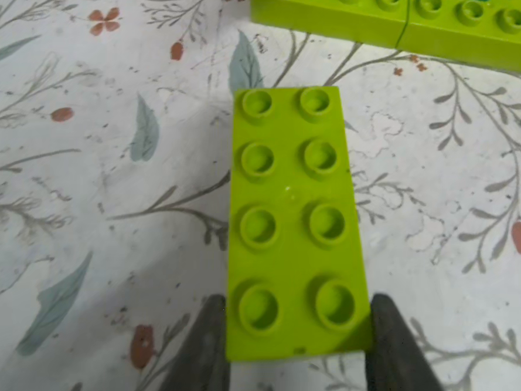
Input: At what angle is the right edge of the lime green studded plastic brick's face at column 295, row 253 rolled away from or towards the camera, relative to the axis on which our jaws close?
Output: 1 degree away from the camera
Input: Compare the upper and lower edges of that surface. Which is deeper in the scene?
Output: the upper edge
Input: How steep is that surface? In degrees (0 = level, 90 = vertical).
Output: 7 degrees
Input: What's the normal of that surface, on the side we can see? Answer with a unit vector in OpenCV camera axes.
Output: [-0.08, -0.32, -0.94]
